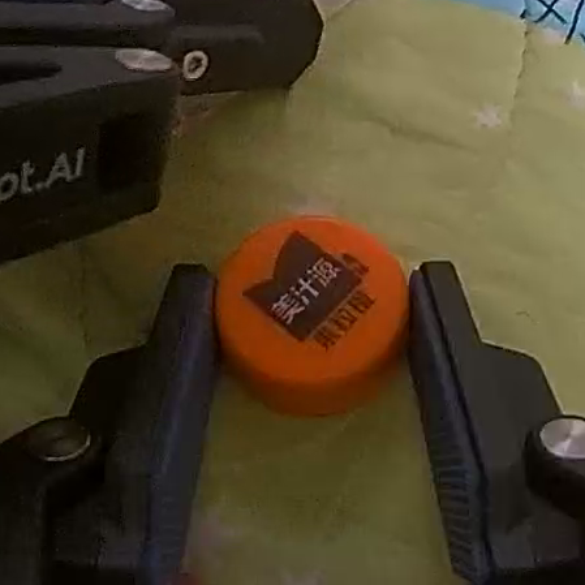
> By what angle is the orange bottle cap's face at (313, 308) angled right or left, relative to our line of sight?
Left by 3 deg.
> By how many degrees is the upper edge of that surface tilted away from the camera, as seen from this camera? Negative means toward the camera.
26
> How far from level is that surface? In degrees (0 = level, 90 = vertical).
2 deg.
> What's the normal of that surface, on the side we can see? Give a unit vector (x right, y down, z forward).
x=-0.07, y=-0.45, z=-0.89
